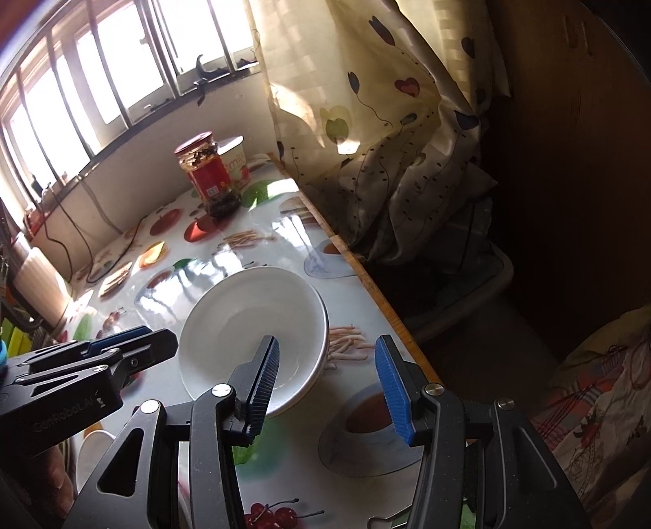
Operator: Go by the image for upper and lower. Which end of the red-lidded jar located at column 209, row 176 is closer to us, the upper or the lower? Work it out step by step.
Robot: Ends: upper column 190, row 139; lower column 230, row 214
Axis, lower to upper (right, down, forward): (-0.23, -0.67, -0.70)
Result: the upper end
